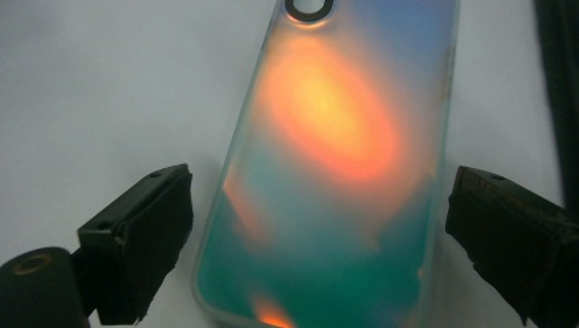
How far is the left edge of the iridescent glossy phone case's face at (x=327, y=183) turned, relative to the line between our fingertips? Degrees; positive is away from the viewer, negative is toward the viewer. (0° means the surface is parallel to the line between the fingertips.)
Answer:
2
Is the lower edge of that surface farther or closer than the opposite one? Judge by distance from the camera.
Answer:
closer
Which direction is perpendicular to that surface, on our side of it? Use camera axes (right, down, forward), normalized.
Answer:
x=-0.02, y=-0.25, z=-0.97
